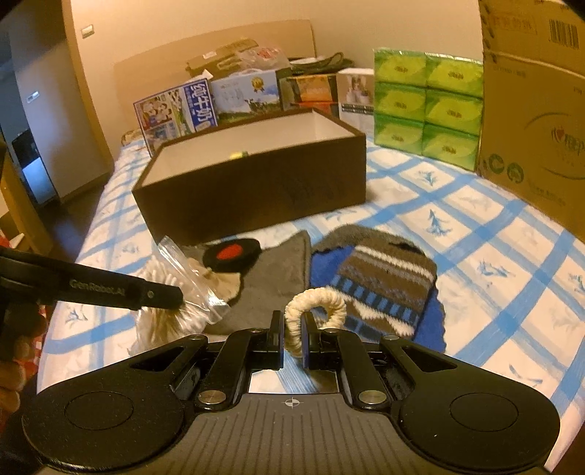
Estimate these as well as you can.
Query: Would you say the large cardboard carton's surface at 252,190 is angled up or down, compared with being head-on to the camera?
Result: down
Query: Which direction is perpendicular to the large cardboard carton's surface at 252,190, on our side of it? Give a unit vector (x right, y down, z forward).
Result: [0.24, 0.57, -0.79]
